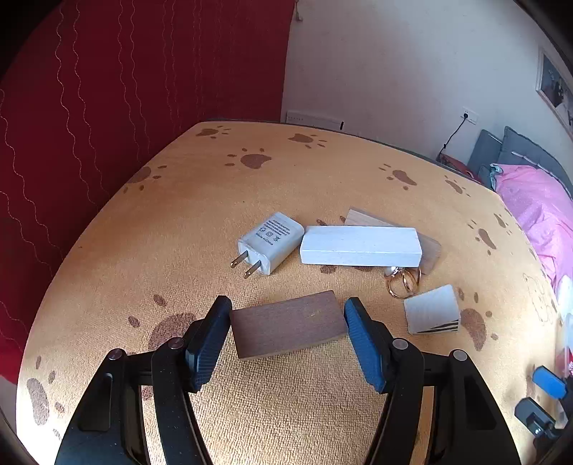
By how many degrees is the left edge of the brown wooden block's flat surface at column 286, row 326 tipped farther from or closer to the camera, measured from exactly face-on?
Closer to the camera by 5°

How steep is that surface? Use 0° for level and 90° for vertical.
8°

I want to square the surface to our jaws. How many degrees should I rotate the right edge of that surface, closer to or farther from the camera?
Turn it closer to the camera by 5°

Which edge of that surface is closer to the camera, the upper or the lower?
The lower edge

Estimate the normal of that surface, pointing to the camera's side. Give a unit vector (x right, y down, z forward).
(0.09, -0.59, -0.80)

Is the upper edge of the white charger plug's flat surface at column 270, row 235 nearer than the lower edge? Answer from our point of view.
No

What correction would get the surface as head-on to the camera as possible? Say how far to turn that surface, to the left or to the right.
Turn it to the left by 6°

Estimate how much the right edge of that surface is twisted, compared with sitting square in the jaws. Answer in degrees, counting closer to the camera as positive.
-6

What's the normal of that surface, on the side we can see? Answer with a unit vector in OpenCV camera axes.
(0.12, -0.69, -0.71)

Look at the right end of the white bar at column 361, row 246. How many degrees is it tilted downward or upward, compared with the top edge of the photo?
Downward by 2°

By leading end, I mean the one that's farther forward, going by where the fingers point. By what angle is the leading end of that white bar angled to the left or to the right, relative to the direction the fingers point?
To the left by 71°

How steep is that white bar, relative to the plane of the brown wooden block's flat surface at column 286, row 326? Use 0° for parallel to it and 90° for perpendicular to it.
20°

